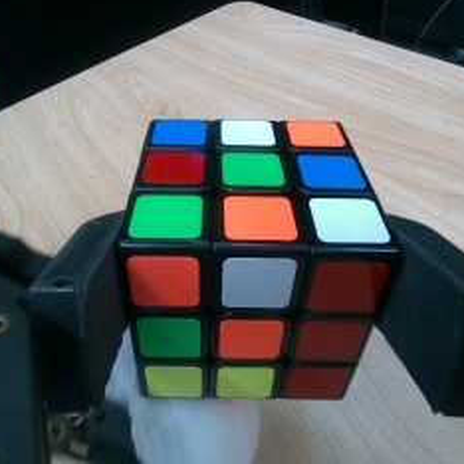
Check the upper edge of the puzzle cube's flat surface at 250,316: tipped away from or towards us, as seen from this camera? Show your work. Normal (right, down, forward): (0.04, 0.62, -0.78)
Result: Towards us
